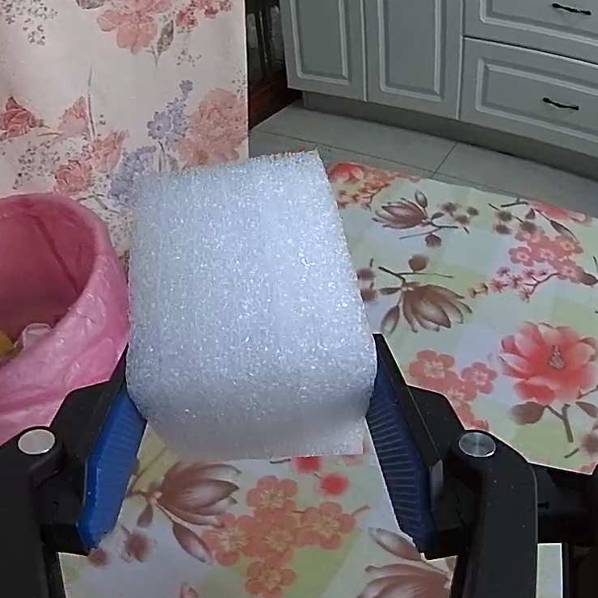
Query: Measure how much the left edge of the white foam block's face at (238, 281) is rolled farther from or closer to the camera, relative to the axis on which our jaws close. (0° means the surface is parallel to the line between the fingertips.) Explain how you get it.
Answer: Normal (right, down, forward): [-0.05, -0.48, -0.87]
Line between the fingertips: [1.00, 0.00, 0.09]
Result: 7° farther
